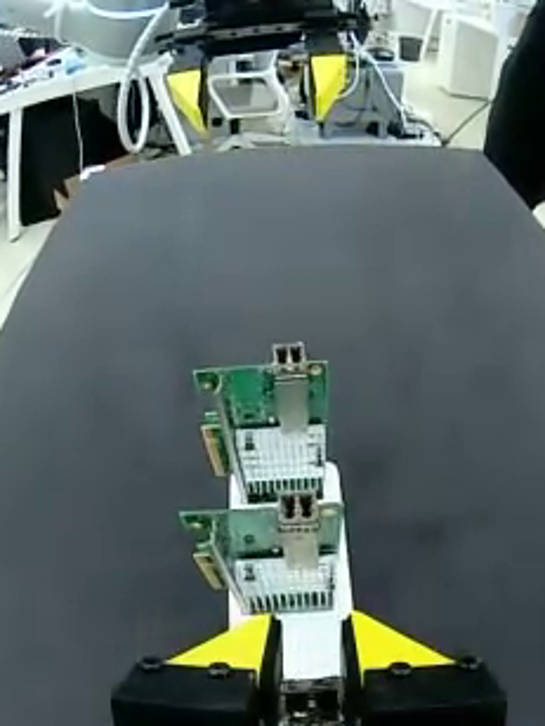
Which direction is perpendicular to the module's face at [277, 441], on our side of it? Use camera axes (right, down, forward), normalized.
[-0.02, 0.70, -0.71]
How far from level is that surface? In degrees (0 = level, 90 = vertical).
88°
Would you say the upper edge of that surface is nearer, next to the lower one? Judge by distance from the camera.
yep
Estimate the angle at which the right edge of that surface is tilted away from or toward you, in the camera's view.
toward by 1°
